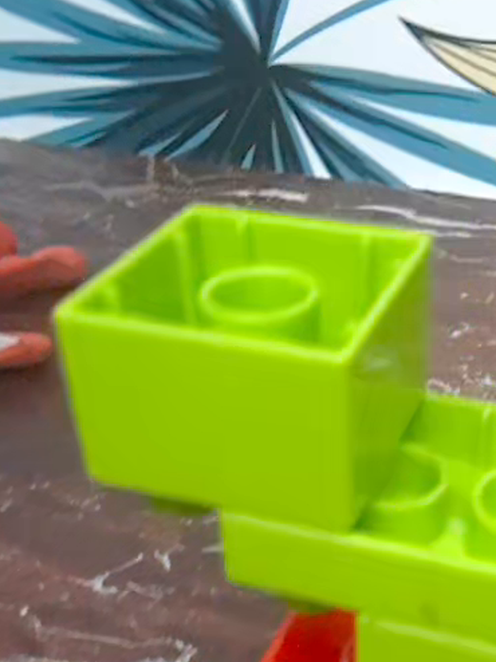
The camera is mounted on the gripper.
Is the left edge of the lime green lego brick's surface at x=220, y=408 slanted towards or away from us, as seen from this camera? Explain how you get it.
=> Normal (right, down, forward): [-0.36, 0.40, -0.84]
Result: away from us
